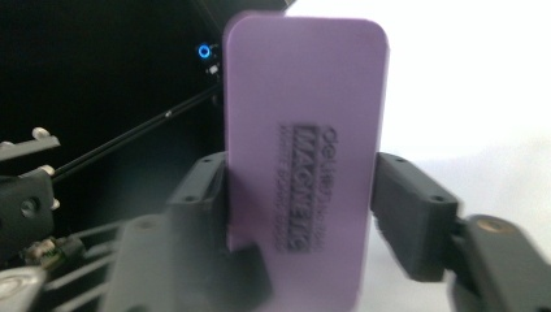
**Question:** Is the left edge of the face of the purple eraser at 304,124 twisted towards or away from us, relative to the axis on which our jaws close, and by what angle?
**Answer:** 2 degrees towards us

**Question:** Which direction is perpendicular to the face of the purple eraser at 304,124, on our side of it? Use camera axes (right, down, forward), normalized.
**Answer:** (0.05, 0.17, -0.98)

